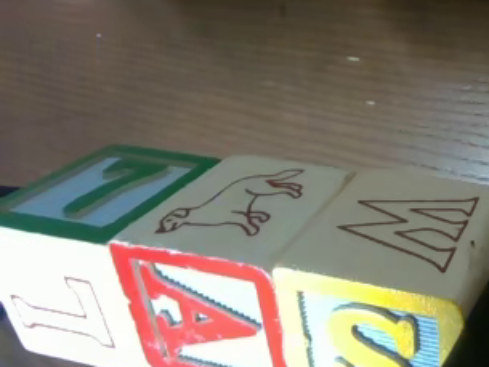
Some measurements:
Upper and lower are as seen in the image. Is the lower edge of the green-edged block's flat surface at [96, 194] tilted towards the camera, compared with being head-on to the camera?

yes

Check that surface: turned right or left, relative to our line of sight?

left

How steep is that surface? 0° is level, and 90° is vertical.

74 deg

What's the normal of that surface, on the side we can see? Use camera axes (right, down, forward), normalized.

x=-0.23, y=-0.85, z=-0.48

